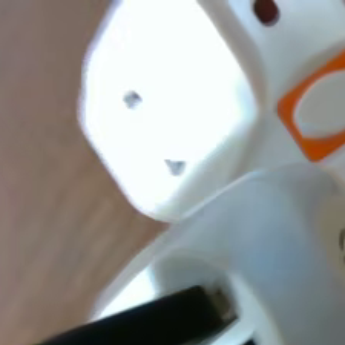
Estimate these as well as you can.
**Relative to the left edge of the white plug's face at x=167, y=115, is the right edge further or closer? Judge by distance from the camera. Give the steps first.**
Normal (right, down, forward): x=-0.74, y=0.11, z=-0.66
Result: closer

